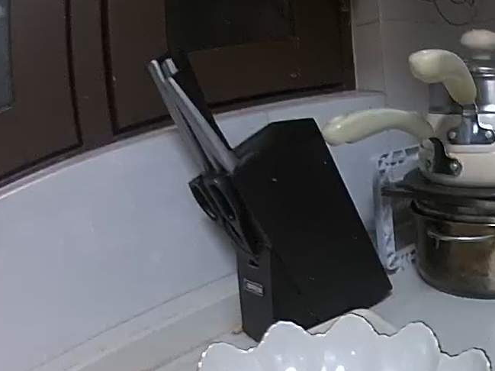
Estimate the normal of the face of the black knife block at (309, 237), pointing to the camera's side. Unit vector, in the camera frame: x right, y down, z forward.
[0.43, 0.05, -0.90]
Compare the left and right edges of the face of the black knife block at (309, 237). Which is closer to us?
Left
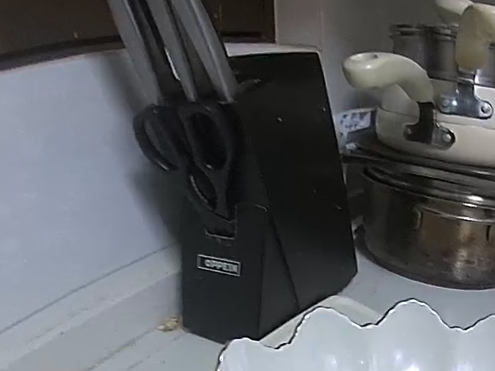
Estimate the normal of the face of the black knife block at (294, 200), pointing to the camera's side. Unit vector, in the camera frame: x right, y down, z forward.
[0.78, 0.10, -0.62]
